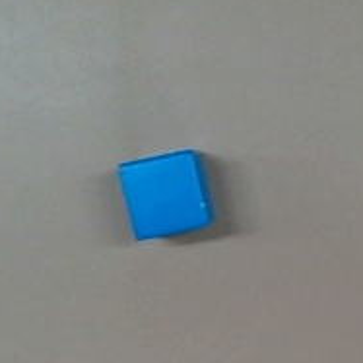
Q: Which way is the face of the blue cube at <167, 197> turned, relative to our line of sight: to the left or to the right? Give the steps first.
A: Normal (right, down, forward): (-0.15, 0.03, -0.99)
Result: to the left
